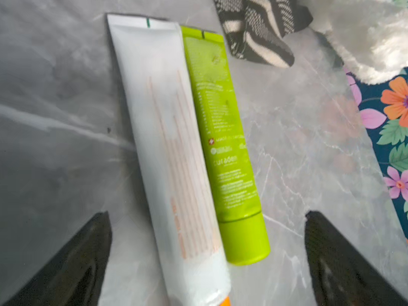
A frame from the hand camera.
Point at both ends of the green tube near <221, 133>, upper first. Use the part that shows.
<197, 22> and <249, 264>

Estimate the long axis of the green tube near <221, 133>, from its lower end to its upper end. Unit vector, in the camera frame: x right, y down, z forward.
(-0.21, -0.97, 0.12)

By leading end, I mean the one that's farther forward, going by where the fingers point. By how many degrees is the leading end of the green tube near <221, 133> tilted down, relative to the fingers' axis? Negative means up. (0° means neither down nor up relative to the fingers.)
-42

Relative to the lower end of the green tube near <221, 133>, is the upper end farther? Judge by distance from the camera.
Yep

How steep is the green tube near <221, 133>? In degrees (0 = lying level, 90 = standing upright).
6 degrees

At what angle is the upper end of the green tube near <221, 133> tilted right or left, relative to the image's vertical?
Left by 12 degrees

